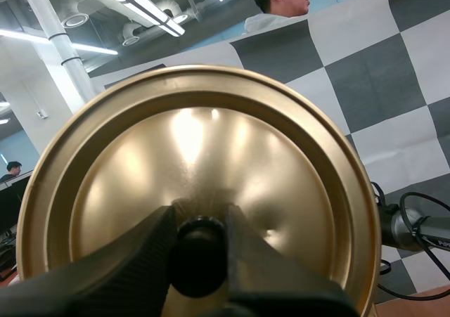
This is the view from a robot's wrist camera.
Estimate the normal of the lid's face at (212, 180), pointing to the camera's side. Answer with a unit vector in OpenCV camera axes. (-0.01, -0.03, -1.00)
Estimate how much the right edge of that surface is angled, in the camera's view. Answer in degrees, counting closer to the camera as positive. 3
